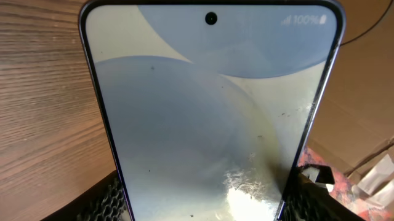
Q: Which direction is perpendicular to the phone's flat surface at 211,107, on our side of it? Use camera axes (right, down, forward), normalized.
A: x=-0.05, y=0.48, z=-0.87
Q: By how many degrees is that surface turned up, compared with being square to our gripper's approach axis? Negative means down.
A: -3
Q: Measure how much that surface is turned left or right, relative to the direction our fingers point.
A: left by 2°
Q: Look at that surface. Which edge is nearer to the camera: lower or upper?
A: the upper edge
